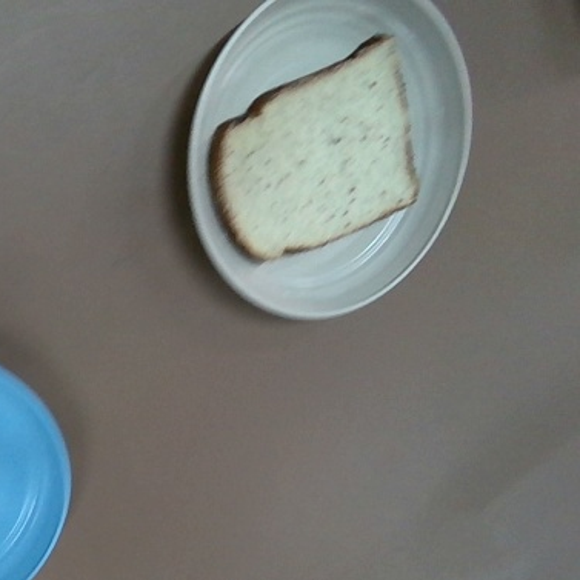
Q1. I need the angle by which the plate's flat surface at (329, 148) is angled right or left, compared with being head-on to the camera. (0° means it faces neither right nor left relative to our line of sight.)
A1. Right by 37 deg

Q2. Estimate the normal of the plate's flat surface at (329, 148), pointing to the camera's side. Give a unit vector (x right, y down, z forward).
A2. (0.55, 0.14, -0.82)

